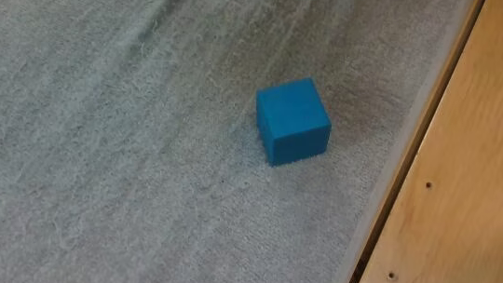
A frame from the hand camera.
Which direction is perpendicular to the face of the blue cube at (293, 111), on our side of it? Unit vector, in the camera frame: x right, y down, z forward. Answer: (-0.07, -0.49, -0.87)
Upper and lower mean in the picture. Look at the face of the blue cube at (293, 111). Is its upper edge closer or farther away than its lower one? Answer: farther away
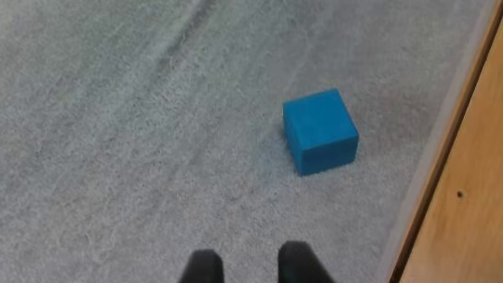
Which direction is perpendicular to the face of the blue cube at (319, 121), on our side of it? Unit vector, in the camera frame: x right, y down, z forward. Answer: (-0.12, -0.48, -0.87)
